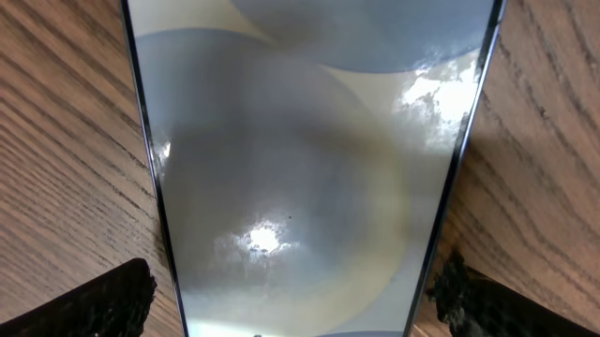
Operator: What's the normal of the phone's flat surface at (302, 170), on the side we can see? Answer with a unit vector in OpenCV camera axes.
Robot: [-0.09, 0.41, -0.91]
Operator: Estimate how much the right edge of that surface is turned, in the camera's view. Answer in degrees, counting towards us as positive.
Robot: 5
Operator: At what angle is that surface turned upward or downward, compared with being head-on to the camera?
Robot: 25 deg downward
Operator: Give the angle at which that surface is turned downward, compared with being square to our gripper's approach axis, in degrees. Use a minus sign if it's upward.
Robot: -1
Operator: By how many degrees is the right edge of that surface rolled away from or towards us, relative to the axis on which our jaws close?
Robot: 5 deg towards us
